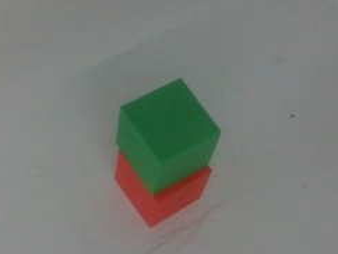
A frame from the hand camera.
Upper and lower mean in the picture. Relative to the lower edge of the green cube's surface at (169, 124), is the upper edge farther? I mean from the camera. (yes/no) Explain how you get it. Normal (right, down, forward): [0.10, -0.45, -0.89]
Result: Yes
